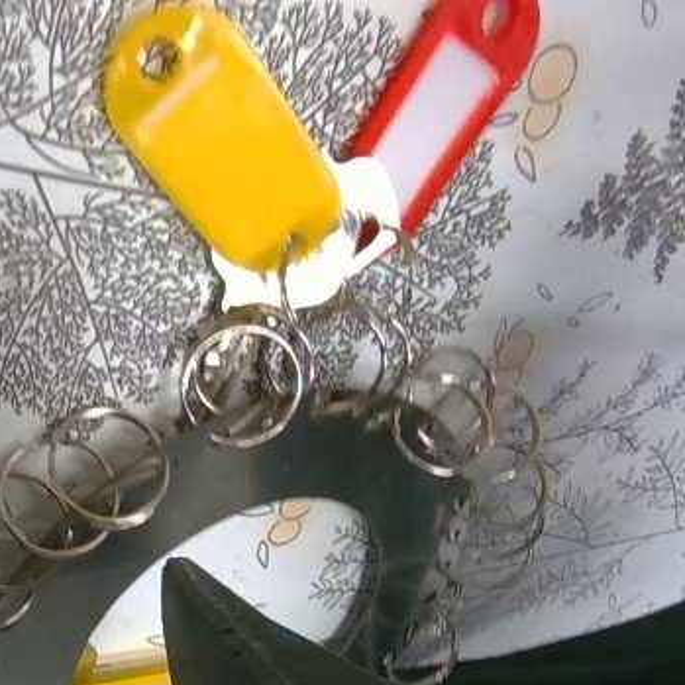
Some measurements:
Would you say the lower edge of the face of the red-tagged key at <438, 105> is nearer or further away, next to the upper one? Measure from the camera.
further away
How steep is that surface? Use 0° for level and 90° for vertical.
4 degrees
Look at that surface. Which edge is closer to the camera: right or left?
left
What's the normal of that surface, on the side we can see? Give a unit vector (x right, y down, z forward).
x=0.53, y=0.43, z=-0.73
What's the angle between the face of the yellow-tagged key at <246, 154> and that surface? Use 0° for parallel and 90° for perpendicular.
5 degrees
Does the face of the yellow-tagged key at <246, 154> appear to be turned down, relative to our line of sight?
yes
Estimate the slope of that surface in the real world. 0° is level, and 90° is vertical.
8 degrees
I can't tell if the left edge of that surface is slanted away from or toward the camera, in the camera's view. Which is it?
toward
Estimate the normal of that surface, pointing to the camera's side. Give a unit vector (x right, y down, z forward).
x=0.49, y=0.50, z=-0.71
